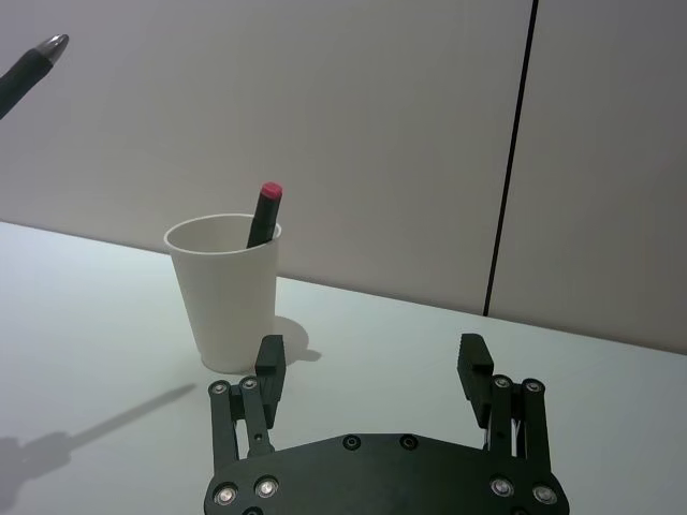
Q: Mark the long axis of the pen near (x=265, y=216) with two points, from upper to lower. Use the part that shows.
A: (x=274, y=182) and (x=256, y=249)
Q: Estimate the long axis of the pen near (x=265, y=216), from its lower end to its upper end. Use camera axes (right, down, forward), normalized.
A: [0.33, -0.77, -0.55]
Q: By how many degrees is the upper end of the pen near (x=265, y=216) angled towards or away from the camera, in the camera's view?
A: towards the camera by 32°
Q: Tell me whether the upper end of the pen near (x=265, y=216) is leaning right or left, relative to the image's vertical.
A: right
